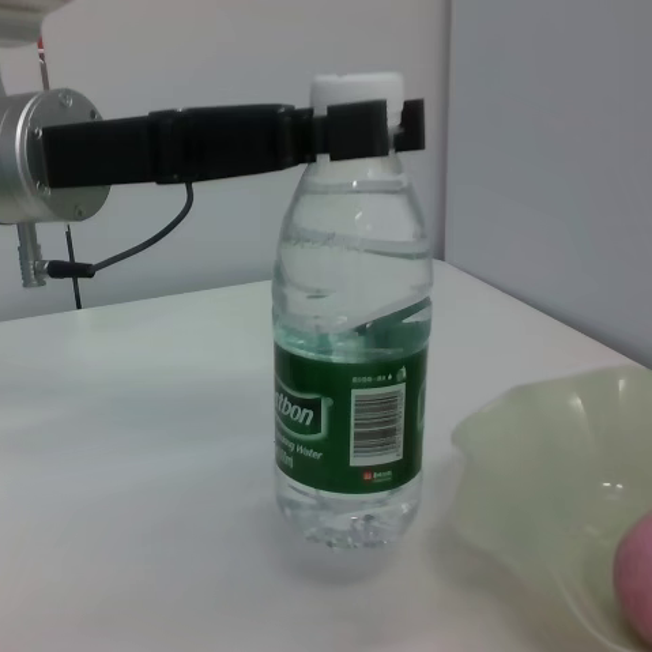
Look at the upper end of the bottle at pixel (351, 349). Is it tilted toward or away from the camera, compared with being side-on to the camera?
toward the camera
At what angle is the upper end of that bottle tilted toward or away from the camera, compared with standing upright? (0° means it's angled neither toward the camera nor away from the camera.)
4° away from the camera
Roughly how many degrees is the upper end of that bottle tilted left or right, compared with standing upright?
1° right
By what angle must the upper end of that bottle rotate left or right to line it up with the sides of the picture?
turn it 1° left
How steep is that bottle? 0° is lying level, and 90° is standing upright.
86°
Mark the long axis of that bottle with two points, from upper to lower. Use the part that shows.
(353, 152) and (349, 548)
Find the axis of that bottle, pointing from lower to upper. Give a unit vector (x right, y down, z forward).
(0.00, -0.95, -0.31)
